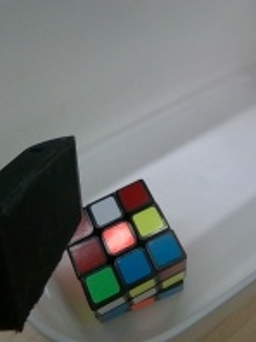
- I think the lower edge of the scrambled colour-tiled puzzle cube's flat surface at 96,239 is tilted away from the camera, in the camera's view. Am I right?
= No
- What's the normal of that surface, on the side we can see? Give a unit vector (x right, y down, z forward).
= x=-0.15, y=-0.46, z=-0.88
